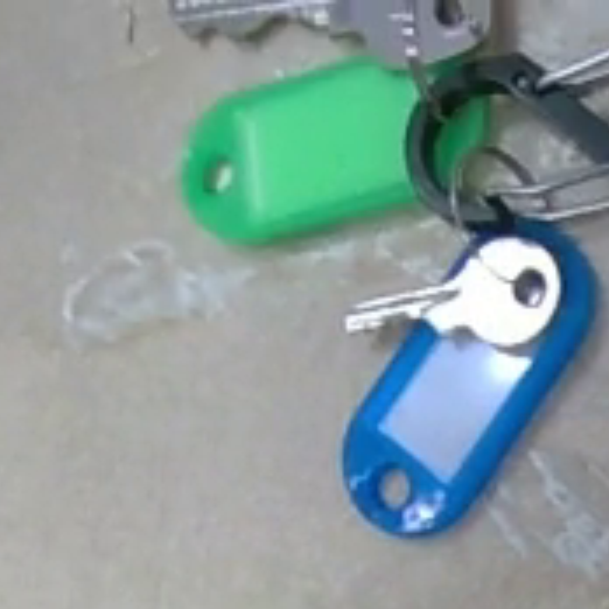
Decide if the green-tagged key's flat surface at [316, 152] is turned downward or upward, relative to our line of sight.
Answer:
up
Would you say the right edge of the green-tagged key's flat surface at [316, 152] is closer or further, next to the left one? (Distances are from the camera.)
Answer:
closer
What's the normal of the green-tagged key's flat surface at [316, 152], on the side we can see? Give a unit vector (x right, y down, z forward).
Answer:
x=-0.54, y=-0.28, z=-0.79
